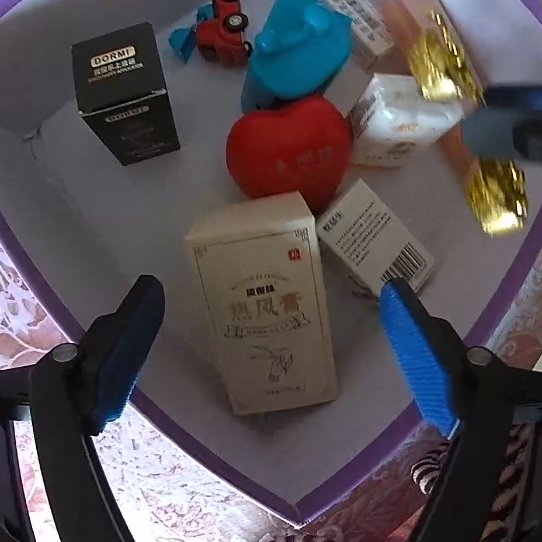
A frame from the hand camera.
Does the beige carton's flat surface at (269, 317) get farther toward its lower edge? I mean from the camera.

Yes.

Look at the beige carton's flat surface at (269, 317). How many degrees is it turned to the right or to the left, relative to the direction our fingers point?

2° right.

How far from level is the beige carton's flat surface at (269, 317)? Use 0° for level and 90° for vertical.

22°.

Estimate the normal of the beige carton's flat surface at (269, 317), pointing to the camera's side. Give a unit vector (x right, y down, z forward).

[0.06, 0.37, -0.93]

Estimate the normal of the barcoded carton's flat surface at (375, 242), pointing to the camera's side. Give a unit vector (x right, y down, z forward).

[0.19, -0.01, -0.98]

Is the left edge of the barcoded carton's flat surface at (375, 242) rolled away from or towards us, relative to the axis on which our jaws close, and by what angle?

10° towards.

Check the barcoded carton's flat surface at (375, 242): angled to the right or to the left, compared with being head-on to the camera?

Right.

